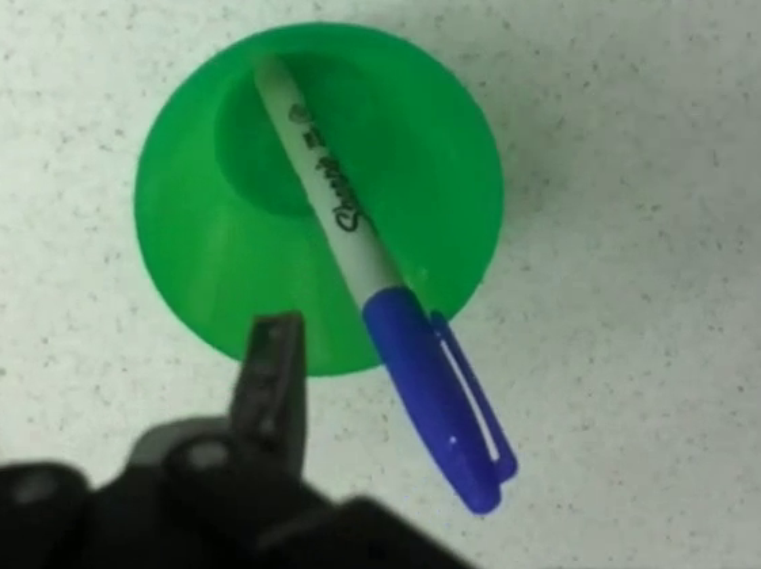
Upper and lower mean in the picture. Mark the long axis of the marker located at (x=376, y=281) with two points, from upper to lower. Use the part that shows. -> (x=260, y=62) and (x=496, y=507)
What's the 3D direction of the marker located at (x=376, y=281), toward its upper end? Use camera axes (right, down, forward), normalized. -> x=-0.39, y=-0.73, z=0.57
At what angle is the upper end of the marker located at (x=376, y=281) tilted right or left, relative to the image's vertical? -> 28 degrees left
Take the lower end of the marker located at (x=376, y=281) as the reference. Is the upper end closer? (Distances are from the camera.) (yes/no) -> no
